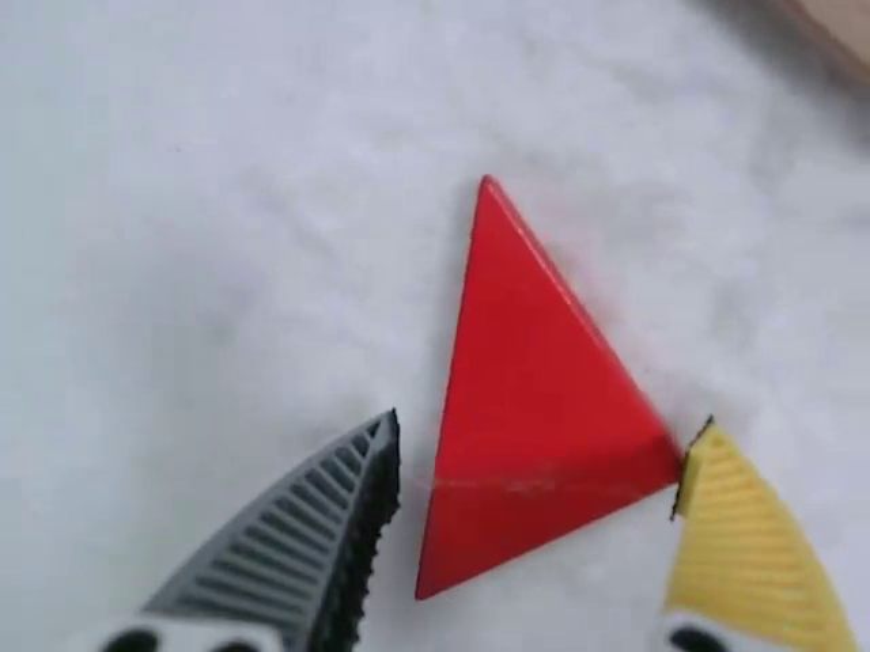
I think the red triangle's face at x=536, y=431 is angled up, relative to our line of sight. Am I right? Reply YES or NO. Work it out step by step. Normal (right, down, forward): [-0.23, 0.19, -0.95]
Result: NO
